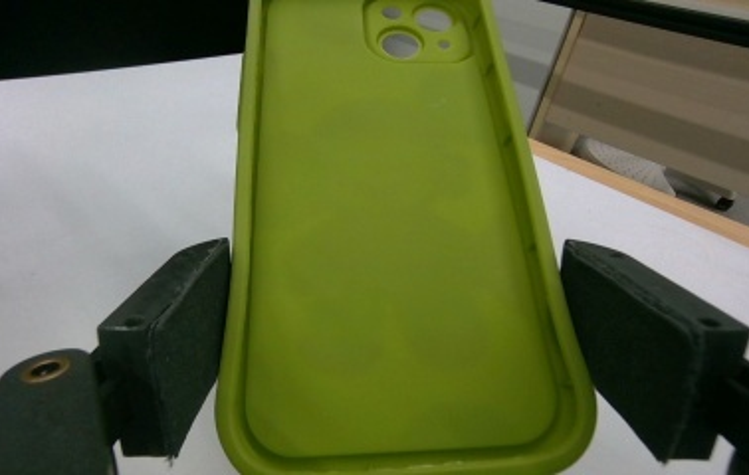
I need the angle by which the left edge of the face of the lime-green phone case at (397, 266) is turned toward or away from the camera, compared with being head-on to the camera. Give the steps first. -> Normal (right, down, forward): [0.11, -0.39, -0.92]
Result: 10° toward
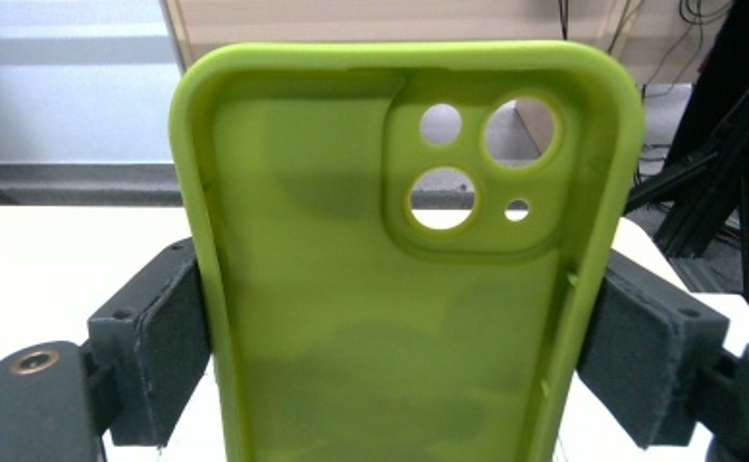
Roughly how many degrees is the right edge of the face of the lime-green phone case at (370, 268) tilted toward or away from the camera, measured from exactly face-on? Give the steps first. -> Normal (right, down, forward): [0.03, 0.36, -0.93]
Result: 1° away
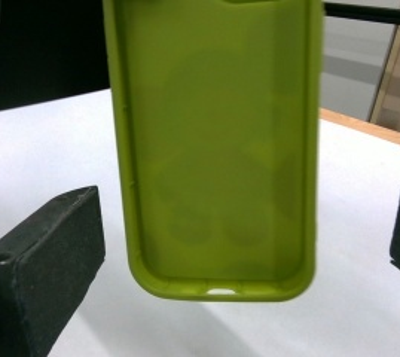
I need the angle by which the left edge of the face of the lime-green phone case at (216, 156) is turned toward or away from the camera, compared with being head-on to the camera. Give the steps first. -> Normal (right, down, forward): [-0.18, 0.23, -0.96]
Result: 7° away
